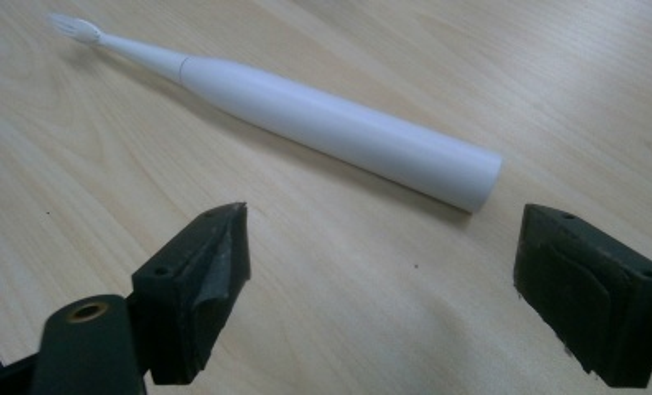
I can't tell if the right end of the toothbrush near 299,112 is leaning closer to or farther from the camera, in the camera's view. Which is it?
closer
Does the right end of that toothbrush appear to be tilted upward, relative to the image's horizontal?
no
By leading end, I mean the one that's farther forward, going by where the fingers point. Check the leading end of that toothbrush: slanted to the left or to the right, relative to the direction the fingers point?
left
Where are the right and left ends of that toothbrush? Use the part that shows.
492,188 and 50,16
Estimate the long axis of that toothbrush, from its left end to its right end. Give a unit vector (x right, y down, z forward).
(0.88, 0.39, -0.28)
